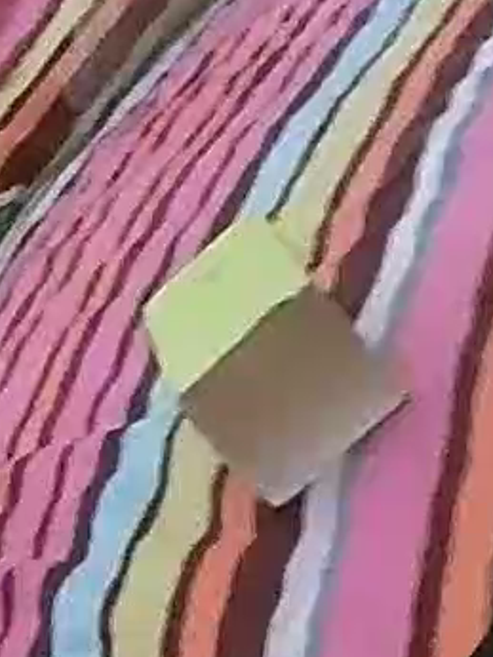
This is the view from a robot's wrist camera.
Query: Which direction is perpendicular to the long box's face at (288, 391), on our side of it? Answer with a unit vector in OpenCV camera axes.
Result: [0.12, 0.28, -0.95]
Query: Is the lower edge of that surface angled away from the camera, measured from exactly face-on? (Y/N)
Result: Y
